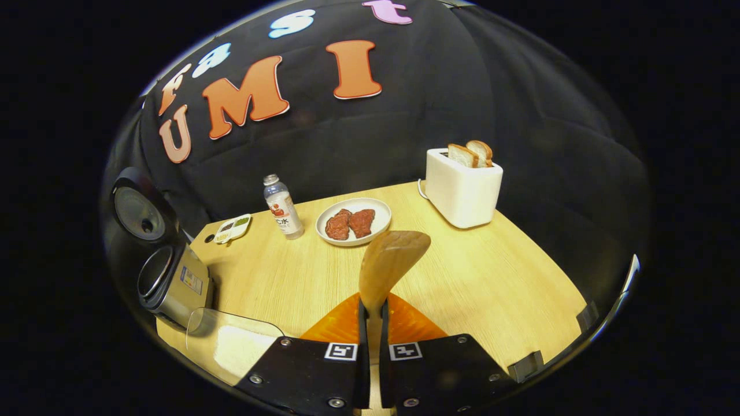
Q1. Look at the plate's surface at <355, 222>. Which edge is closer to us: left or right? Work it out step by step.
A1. Normal (right, down, forward): [-0.16, -0.79, -0.60]
Result: right

